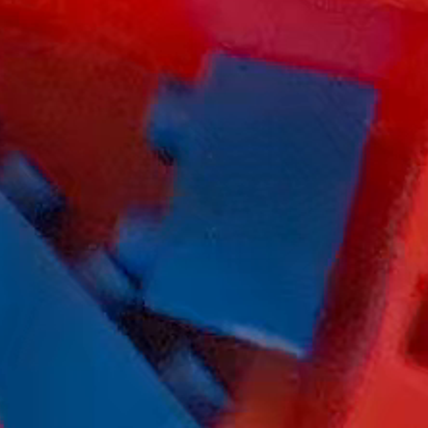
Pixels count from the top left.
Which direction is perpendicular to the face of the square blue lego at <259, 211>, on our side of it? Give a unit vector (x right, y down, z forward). x=-0.03, y=-0.10, z=-0.99
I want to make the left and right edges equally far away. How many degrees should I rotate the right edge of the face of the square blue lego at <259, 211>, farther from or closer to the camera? 0°.
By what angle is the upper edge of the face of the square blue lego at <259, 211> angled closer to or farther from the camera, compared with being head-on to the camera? 6° farther from the camera.
